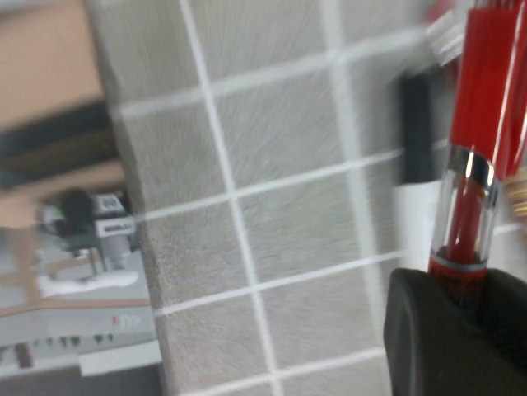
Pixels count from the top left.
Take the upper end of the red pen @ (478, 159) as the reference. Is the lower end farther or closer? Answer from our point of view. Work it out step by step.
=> Ends: lower (452, 306); upper (506, 0)
Axis, upper to lower (right, down, forward): [-0.03, 0.95, 0.32]
Result: Farther.
